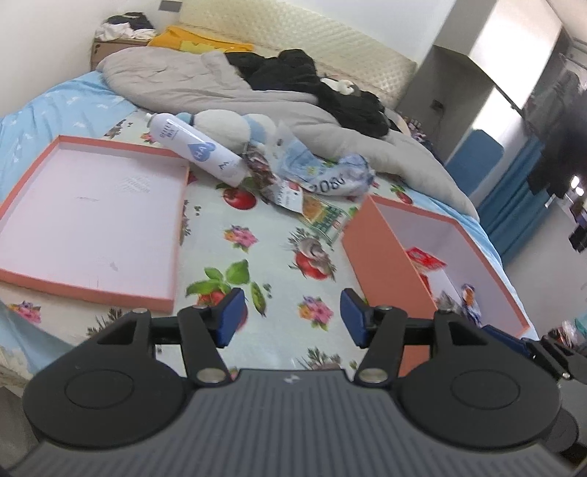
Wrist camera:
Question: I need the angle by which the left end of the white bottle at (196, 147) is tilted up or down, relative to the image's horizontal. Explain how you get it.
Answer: Ends: left (145, 117); right (246, 177)
Result: Up by 31°.

